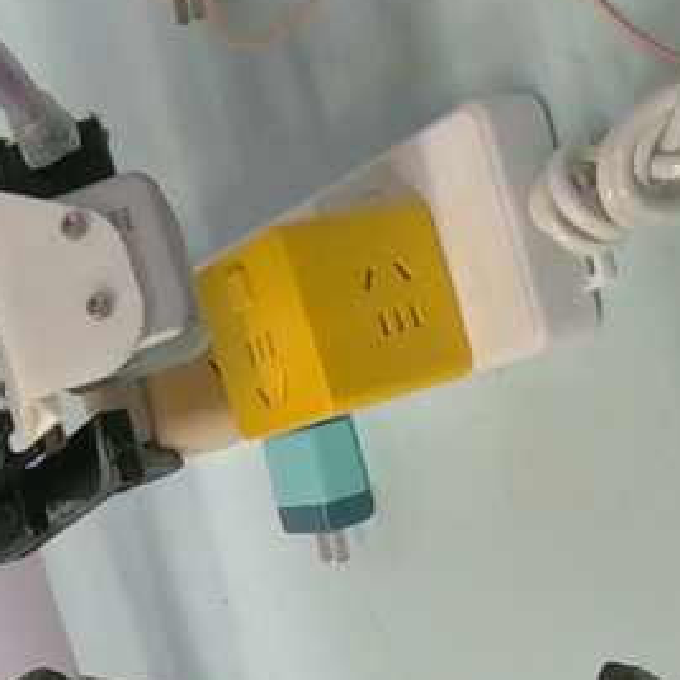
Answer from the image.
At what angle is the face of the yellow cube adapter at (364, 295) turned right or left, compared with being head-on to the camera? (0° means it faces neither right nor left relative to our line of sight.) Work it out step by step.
Normal (right, down, forward): x=0.52, y=-0.19, z=-0.83
Result: Right by 34 deg.
